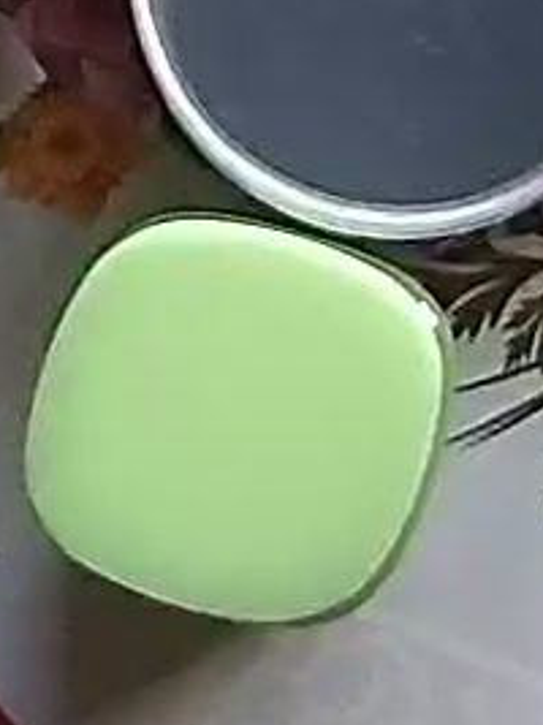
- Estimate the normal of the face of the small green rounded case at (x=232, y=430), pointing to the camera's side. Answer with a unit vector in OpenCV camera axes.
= [-0.02, -0.03, -1.00]
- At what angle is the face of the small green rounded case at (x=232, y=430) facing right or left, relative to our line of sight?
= 2° left.
